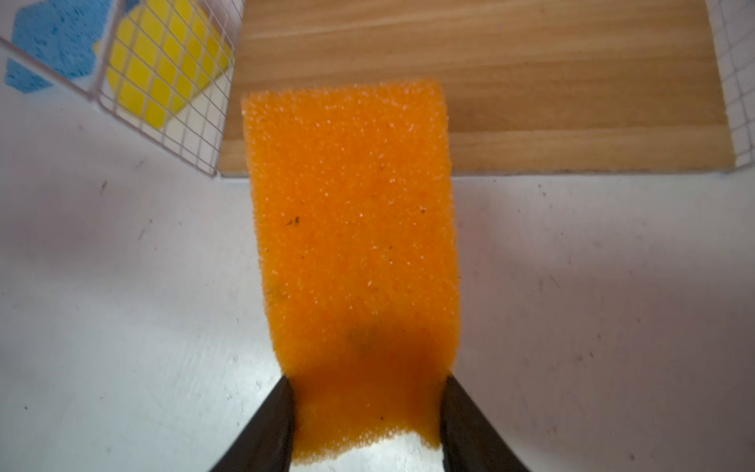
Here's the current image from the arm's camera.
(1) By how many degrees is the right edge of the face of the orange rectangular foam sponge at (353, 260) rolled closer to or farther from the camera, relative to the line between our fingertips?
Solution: 0 degrees
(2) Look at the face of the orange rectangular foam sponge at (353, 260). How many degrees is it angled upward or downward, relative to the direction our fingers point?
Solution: up by 28 degrees
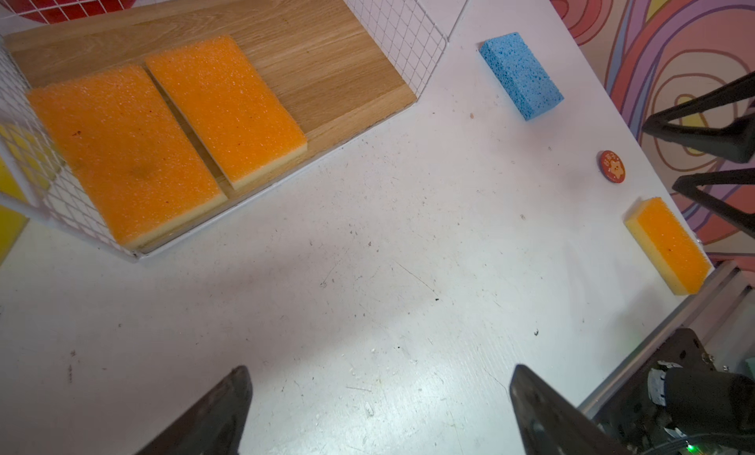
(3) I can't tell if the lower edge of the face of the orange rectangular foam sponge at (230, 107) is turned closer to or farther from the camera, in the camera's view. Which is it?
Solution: closer
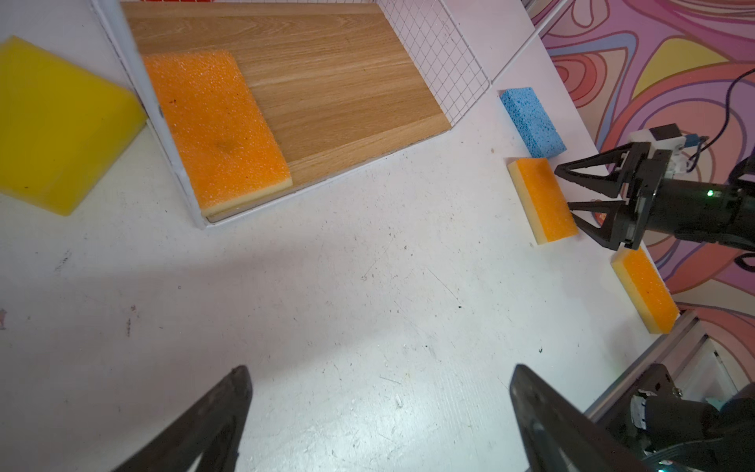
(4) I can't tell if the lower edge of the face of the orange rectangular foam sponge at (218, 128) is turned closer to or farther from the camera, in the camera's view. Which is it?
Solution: closer
